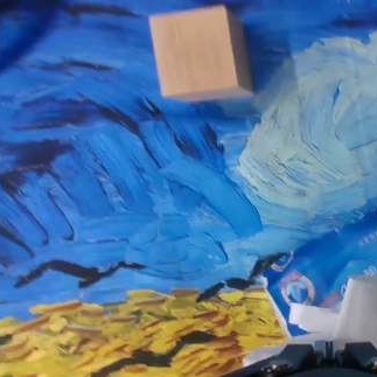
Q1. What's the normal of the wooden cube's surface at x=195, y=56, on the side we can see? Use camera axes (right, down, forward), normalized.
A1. (-0.31, 0.08, -0.95)

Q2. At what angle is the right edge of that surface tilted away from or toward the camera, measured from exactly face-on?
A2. 17° toward

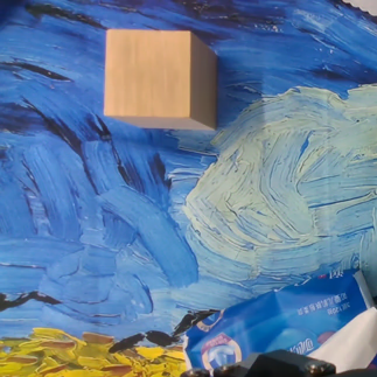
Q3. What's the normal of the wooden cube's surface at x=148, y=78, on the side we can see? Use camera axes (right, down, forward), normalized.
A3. (-0.33, -0.03, -0.94)

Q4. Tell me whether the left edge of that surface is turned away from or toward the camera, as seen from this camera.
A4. Away

